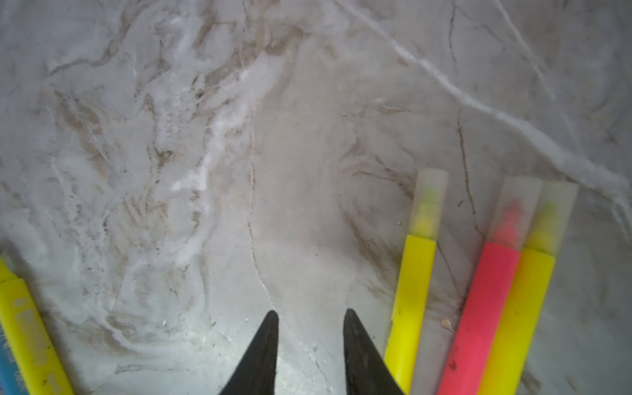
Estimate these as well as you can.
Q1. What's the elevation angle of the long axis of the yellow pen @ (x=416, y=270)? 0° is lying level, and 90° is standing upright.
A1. 8 degrees

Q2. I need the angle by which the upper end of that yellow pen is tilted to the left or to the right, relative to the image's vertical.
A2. 10 degrees right

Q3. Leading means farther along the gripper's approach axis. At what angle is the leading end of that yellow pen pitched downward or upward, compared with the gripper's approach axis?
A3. 54 degrees up

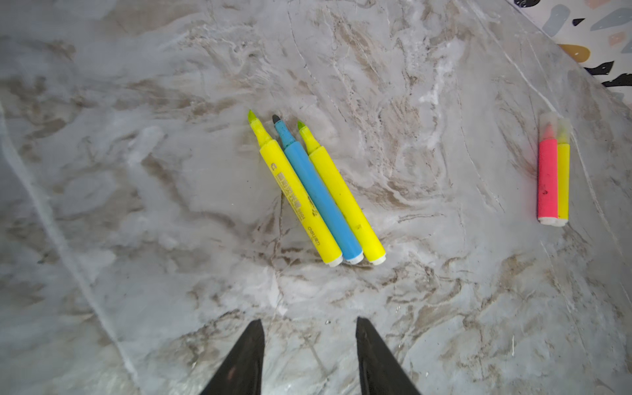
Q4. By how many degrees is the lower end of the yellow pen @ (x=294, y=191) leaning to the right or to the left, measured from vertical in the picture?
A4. 30 degrees right

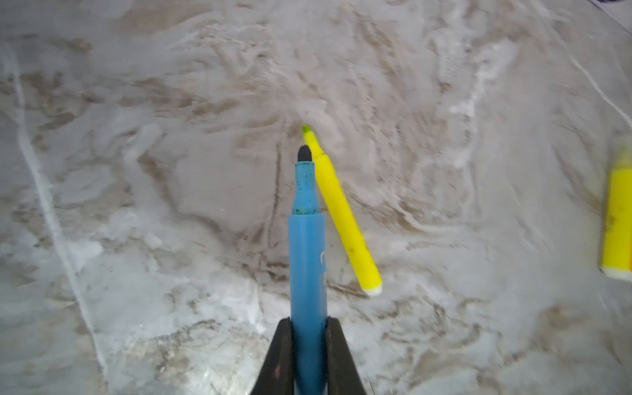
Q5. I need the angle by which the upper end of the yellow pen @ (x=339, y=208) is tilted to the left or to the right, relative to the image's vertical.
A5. 22 degrees left

